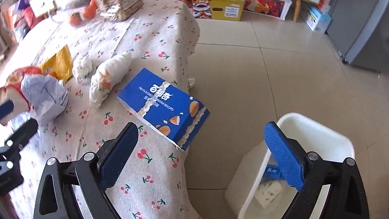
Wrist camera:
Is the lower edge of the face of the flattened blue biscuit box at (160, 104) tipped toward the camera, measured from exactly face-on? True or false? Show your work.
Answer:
Normal (right, down, forward): x=0.00, y=-0.41, z=-0.91
Result: true
